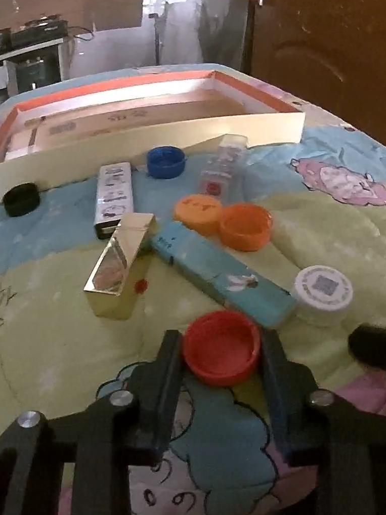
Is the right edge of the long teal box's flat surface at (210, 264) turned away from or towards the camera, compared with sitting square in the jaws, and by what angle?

towards the camera by 2 deg

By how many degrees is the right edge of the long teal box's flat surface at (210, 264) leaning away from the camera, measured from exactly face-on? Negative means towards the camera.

-4

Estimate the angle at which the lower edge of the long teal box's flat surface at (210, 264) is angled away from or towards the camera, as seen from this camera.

towards the camera by 39 deg

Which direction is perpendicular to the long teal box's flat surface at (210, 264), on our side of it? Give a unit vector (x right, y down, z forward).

[-0.09, -0.65, -0.75]

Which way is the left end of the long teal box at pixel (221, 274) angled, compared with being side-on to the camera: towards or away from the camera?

away from the camera

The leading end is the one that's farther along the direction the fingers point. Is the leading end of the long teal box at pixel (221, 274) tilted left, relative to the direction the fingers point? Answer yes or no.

yes

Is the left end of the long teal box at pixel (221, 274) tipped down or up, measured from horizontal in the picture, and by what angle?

up by 34 deg

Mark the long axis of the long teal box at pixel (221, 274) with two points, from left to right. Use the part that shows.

(153, 227) and (289, 320)

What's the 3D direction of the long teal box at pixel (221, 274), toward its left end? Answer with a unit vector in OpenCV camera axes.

[-0.71, -0.49, 0.50]

